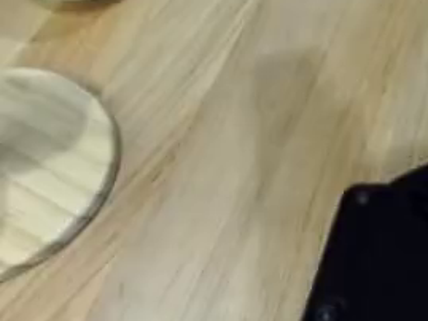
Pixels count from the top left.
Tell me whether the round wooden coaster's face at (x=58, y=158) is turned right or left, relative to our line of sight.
left
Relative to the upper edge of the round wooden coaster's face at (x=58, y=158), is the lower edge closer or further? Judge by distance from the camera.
closer
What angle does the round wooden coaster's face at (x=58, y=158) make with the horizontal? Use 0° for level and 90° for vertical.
1°
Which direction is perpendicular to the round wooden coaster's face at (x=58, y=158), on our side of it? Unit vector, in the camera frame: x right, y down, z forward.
[-0.26, -0.46, -0.85]
